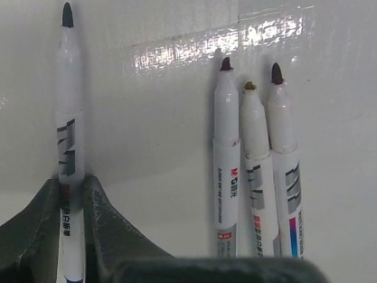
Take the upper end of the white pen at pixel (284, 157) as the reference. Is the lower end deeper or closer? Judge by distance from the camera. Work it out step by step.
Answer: Ends: lower (294, 257); upper (275, 63)
Axis, upper to lower (right, down, forward): (0.19, 0.81, 0.56)
Result: deeper
